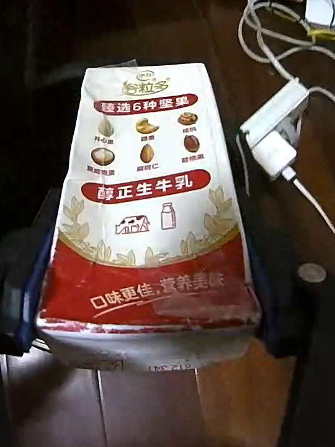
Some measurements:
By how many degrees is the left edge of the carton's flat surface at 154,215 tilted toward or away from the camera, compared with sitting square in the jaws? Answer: Away from the camera by 5°
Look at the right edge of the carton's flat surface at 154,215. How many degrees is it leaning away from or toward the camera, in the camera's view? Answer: Toward the camera by 5°
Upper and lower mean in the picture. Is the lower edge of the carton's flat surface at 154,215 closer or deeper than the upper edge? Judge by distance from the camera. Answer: Closer
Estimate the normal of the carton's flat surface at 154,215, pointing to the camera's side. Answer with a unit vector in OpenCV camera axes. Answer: x=-0.04, y=-0.56, z=-0.82
